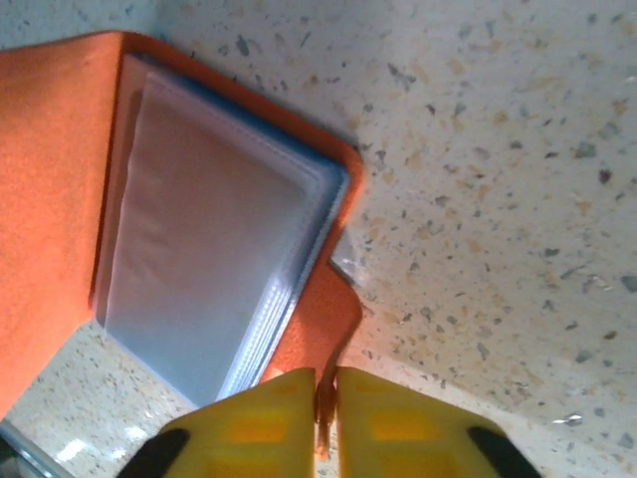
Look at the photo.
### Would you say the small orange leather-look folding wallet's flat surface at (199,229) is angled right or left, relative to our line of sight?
left

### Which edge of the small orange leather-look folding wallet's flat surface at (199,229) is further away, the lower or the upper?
the lower edge

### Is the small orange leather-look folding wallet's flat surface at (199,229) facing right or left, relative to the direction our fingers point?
left

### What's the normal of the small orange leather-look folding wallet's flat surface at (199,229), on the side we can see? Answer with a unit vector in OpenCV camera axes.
x=-0.44, y=0.27, z=-0.85

